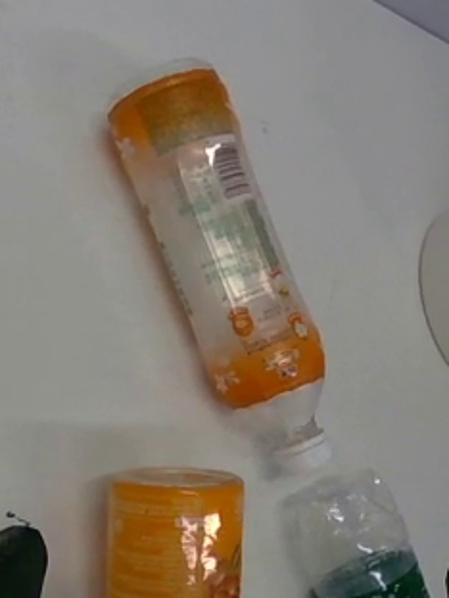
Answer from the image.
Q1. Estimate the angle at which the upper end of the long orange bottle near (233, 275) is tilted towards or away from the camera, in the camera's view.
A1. away from the camera by 4°

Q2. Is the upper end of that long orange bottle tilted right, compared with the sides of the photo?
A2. no

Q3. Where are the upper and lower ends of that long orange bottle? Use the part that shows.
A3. (150, 81) and (307, 449)

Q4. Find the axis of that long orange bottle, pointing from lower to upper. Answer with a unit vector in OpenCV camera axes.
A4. x=-0.40, y=-0.92, z=0.05

